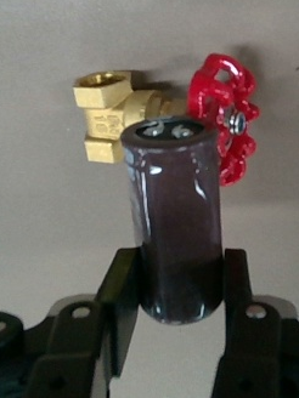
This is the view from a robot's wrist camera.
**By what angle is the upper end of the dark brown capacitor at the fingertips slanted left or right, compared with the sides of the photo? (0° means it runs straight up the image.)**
Left by 7 degrees

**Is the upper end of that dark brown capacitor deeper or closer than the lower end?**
Closer

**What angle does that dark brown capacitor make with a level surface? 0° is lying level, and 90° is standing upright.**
6 degrees

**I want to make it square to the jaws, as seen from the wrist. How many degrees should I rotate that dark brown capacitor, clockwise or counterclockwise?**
Turn it clockwise by 4 degrees

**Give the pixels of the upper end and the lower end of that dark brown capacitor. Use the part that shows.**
(165, 116) and (189, 323)

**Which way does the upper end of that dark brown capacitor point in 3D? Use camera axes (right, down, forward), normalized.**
x=-0.13, y=-0.90, z=-0.41

